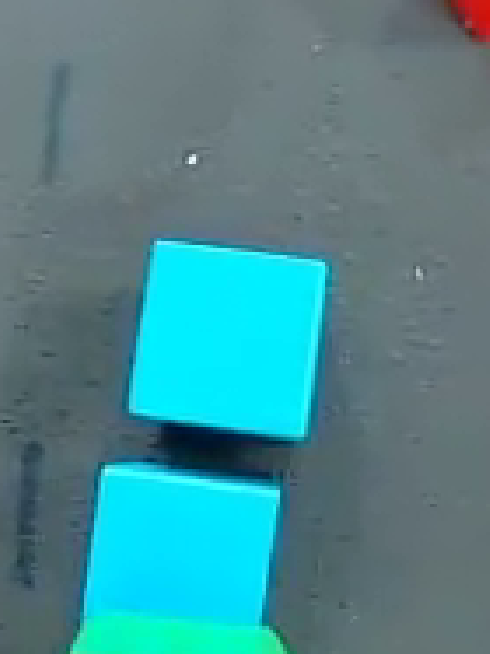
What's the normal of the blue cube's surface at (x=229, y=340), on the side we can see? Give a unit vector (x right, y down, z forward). (-0.04, -0.20, -0.98)
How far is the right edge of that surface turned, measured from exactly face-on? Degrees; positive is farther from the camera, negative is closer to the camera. -4
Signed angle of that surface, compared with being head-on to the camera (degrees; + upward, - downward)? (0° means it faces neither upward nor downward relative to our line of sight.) 10
